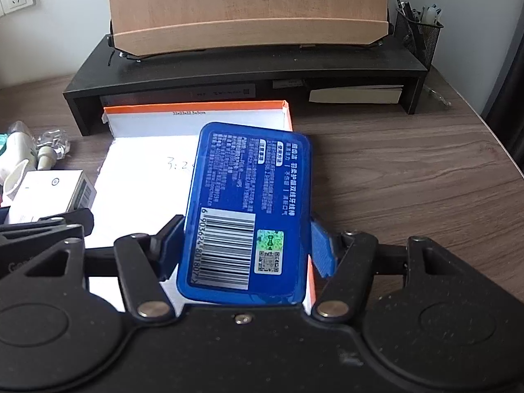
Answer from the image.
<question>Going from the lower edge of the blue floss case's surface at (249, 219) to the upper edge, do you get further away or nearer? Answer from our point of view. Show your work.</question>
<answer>Normal (right, down, forward): x=0.12, y=-0.29, z=-0.95
Result: Further away.</answer>
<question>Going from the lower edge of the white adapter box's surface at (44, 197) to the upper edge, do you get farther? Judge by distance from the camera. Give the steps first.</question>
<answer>Normal (right, down, forward): x=-0.03, y=-0.57, z=-0.82
Result: Yes.</answer>
